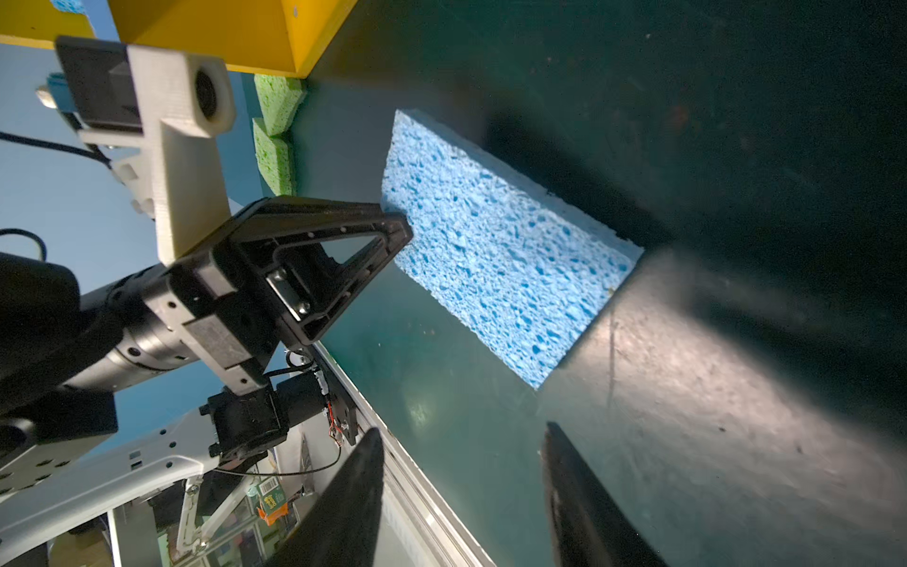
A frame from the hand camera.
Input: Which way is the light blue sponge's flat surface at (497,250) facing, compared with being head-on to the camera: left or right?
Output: Left.
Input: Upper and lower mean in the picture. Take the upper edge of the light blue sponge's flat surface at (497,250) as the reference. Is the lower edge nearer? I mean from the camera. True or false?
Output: False.
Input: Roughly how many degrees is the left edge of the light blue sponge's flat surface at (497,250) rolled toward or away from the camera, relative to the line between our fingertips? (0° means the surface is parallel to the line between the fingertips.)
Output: 37° away from the camera.
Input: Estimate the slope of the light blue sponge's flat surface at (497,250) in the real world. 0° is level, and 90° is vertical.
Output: 13°.
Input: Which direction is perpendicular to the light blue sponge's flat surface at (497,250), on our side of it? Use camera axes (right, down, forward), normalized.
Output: x=-0.60, y=0.39, z=-0.70
